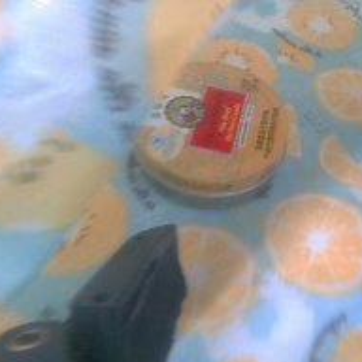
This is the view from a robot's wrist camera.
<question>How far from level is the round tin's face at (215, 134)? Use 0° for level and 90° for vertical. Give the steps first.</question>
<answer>Normal (right, down, forward): x=-0.04, y=-0.52, z=-0.85
Up: x=-0.02, y=-0.56, z=-0.83
Result: 3 degrees</answer>
